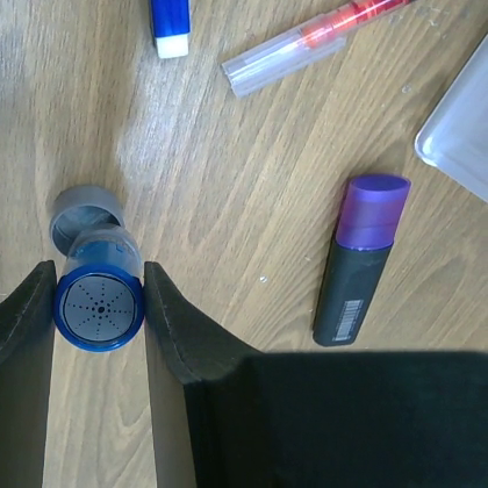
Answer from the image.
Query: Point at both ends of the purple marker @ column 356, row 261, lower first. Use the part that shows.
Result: column 330, row 348 and column 383, row 173
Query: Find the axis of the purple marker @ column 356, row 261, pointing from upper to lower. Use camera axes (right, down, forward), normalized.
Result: [-0.09, 0.77, 0.63]
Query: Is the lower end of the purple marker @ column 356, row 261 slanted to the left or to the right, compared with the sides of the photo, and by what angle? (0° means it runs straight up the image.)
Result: 17 degrees left
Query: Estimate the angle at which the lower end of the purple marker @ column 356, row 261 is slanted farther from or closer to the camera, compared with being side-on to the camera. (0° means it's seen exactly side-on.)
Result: 40 degrees farther
